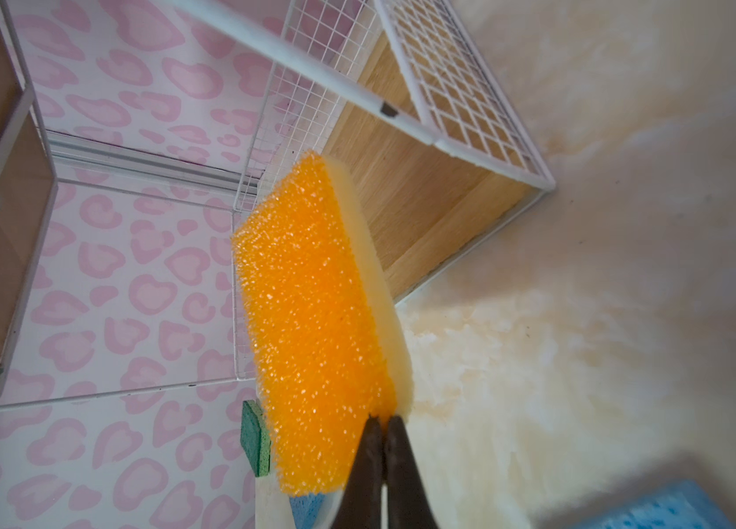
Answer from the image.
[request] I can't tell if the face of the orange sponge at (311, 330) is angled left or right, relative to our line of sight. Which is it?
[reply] Left
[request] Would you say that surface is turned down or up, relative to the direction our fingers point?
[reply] Up
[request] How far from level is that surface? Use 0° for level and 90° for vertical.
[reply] 23°
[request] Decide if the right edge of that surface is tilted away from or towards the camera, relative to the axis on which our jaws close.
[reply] Towards
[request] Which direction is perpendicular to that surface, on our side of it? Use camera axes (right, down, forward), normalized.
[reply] [-0.54, -0.09, -0.84]
